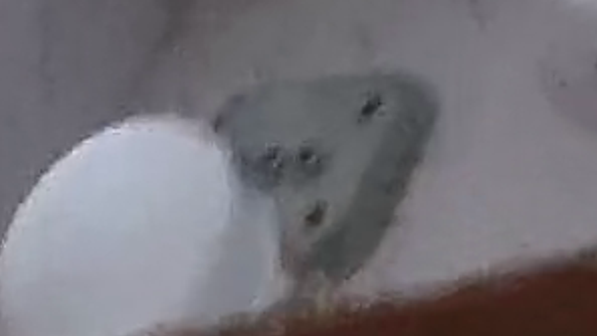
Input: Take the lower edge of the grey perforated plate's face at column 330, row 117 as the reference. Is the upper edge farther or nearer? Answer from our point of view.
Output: Farther
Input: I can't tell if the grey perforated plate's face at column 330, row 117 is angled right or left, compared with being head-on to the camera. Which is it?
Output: Left
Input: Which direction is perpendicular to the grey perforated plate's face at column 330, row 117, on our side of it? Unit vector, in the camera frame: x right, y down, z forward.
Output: x=-0.61, y=-0.60, z=-0.52
